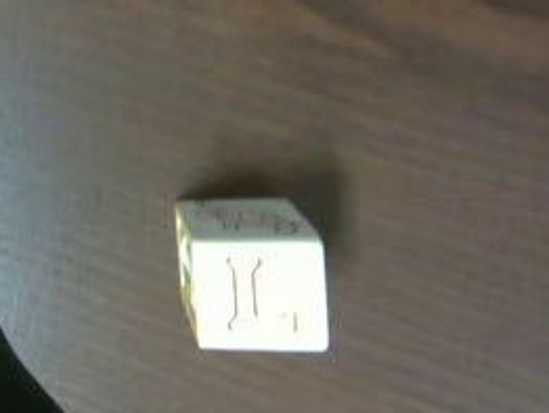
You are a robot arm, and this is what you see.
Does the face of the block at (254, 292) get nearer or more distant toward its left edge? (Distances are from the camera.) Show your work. Normal (right, down, forward): [0.21, 0.33, -0.92]
Result: nearer
